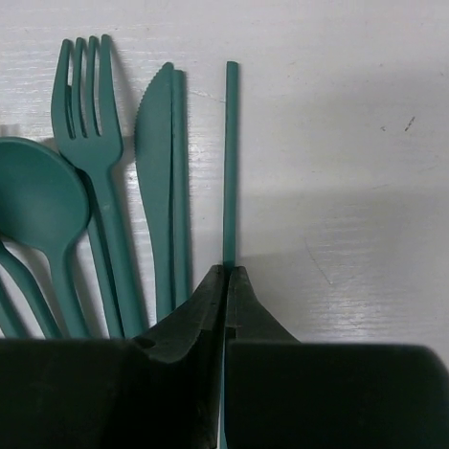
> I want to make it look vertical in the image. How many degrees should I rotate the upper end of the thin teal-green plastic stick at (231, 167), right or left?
turn it left by 1°
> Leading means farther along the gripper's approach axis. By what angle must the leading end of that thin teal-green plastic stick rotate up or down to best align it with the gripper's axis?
turn it down by 51°
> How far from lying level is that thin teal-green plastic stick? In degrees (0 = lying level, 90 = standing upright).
0°
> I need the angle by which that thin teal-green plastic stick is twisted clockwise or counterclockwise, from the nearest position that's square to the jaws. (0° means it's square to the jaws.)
clockwise by 2°
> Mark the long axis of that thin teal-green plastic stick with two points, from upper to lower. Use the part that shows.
(233, 61) and (229, 265)
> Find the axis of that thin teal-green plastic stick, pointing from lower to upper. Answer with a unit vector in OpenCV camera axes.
(0.02, -0.98, -0.18)
